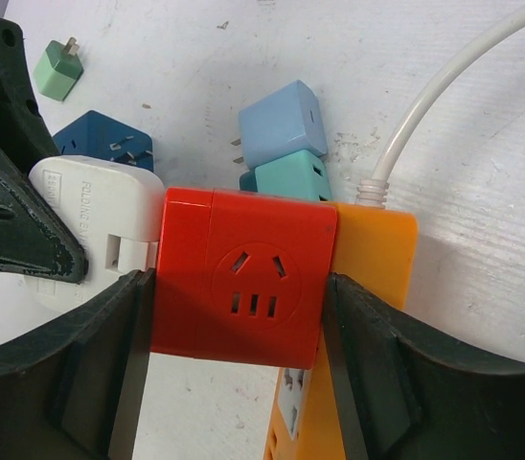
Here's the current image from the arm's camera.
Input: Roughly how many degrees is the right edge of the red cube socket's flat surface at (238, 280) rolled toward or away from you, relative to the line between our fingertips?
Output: 4 deg away.
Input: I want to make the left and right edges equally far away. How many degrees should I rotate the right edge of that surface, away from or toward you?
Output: Turn it 3 deg toward me.
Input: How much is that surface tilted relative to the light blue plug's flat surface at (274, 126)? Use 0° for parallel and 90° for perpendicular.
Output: 44 deg.
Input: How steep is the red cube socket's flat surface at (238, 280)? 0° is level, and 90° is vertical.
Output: 43 deg.
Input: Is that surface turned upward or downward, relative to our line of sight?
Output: Down.
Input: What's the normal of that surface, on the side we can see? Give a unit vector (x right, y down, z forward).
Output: x=0.11, y=0.08, z=-0.99
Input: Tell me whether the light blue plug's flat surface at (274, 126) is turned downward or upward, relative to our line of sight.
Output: Up.
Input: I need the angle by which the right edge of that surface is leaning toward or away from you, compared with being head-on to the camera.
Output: 36 deg toward.
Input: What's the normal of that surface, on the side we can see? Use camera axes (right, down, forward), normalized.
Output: x=-0.56, y=-0.19, z=-0.81
